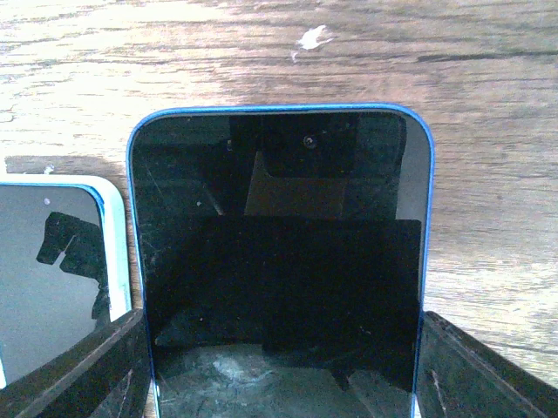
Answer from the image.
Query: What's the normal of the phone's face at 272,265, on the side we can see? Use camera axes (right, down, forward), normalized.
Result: [-0.06, 0.19, -0.98]
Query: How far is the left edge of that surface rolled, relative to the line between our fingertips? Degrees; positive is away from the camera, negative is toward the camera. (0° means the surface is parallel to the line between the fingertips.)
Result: 3
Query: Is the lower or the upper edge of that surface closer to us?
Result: The upper edge.
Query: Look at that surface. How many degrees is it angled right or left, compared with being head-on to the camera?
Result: Left by 5 degrees.
